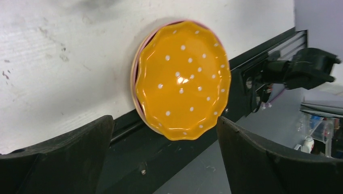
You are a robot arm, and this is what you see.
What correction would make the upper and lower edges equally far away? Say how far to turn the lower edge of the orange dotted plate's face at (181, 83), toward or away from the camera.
Turn it toward the camera by 2 deg.
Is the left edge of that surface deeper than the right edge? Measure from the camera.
Nope.
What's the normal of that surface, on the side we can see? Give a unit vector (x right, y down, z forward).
[0.54, 0.10, -0.83]
